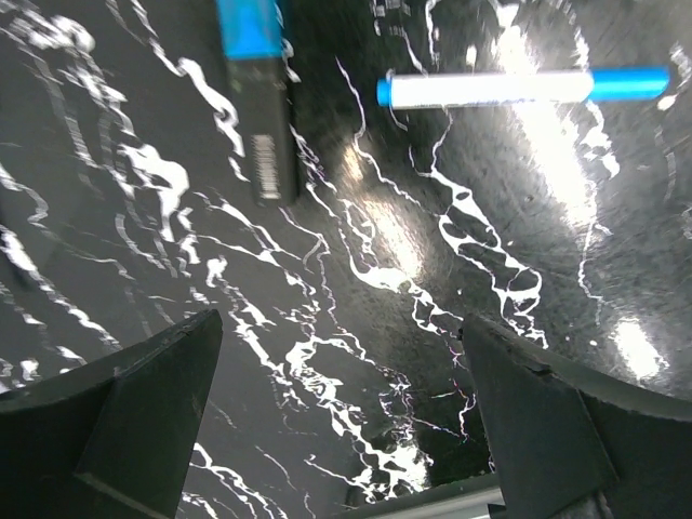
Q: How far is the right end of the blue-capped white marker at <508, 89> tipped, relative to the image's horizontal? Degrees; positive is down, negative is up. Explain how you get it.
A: Ends: right <668, 82>; left <377, 94>
Result: -2
